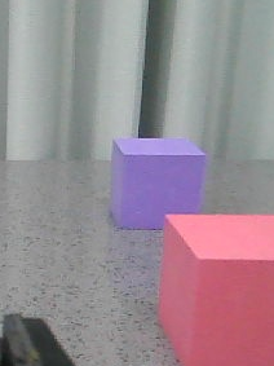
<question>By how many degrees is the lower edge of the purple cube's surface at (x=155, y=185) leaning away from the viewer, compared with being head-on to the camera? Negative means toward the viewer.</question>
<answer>18</answer>
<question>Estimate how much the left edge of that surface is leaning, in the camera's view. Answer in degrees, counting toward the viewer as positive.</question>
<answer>12</answer>
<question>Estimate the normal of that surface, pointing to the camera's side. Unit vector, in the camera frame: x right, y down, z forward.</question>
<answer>x=0.17, y=0.29, z=-0.94</answer>
